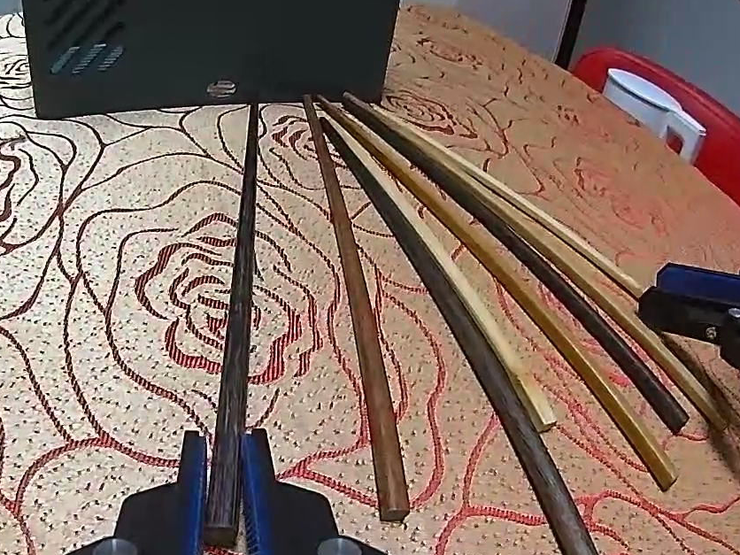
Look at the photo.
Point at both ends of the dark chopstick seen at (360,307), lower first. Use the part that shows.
(397,522) and (307,96)

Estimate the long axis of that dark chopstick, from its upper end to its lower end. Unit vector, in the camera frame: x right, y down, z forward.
[0.17, 0.65, -0.74]

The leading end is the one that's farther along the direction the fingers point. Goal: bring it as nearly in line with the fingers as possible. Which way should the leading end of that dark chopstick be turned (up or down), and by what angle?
turn it 29° down

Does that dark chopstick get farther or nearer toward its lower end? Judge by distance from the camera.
nearer

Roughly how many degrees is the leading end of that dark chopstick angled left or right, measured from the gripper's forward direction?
3° right

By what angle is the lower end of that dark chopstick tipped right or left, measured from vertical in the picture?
12° right

